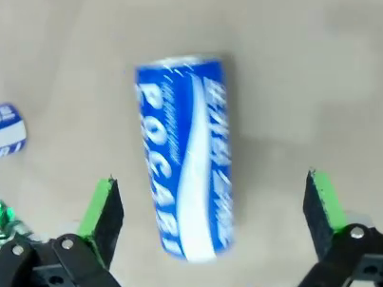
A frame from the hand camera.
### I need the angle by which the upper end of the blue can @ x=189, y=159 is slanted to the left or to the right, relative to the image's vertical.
6° left

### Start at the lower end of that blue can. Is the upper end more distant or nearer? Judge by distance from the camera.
nearer

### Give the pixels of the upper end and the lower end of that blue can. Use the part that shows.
x=179, y=57 and x=200, y=261

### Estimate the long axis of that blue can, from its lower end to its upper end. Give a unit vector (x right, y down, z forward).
[-0.09, -0.95, -0.31]

